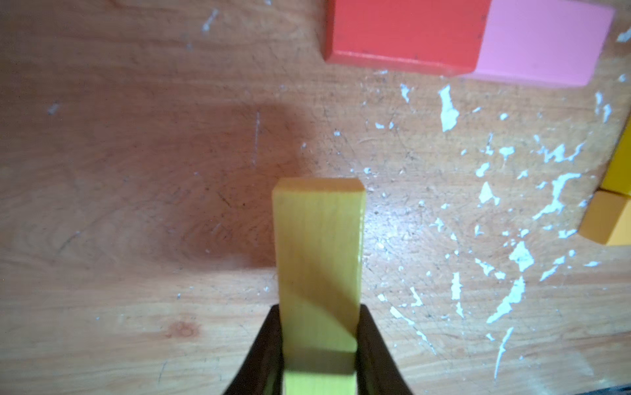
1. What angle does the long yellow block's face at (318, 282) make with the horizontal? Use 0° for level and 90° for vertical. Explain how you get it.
Normal (right, down, forward): (-0.05, 0.33, -0.94)
Up: (0.15, 0.32, -0.93)
Result: 12°
